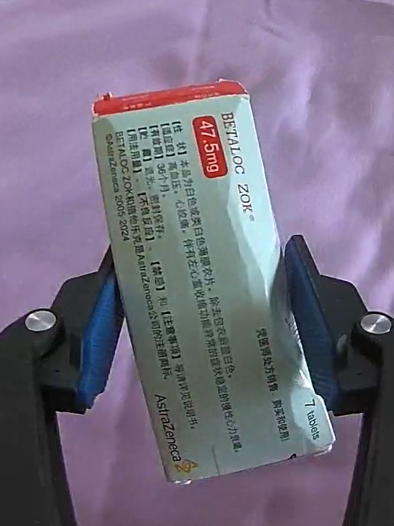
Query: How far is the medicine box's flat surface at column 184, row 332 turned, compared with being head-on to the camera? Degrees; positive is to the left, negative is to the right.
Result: 3
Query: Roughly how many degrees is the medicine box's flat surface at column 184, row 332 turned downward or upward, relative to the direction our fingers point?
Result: upward by 32 degrees
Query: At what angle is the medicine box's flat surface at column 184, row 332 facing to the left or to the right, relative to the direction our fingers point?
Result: 0 degrees
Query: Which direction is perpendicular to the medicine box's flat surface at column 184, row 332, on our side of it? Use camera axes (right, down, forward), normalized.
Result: (-0.02, 0.01, -1.00)
